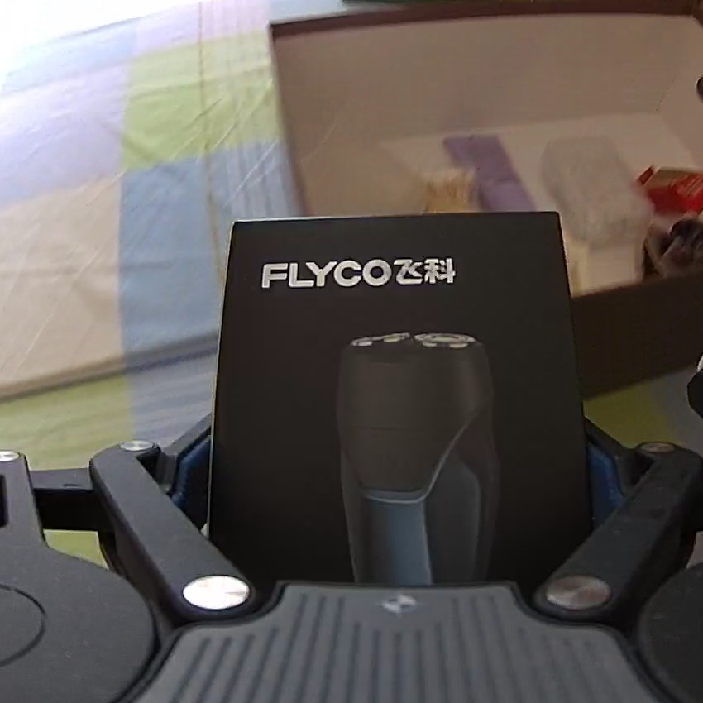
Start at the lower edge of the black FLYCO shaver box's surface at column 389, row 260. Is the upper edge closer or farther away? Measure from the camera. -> Farther away.
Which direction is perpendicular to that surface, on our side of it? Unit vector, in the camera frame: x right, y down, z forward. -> x=-0.08, y=-0.27, z=-0.96
